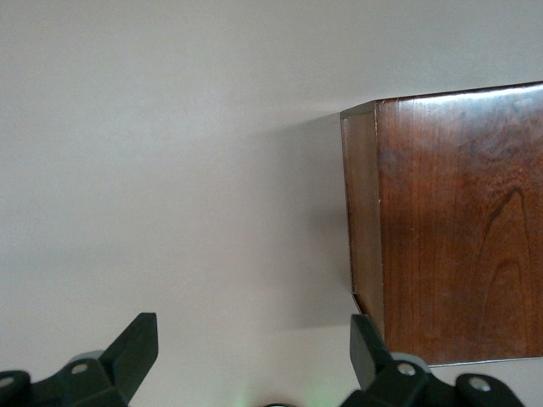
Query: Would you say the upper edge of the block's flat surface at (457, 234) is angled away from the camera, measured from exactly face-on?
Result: no
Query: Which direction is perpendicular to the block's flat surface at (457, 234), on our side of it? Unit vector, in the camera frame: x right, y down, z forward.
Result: x=-0.03, y=0.20, z=-0.98
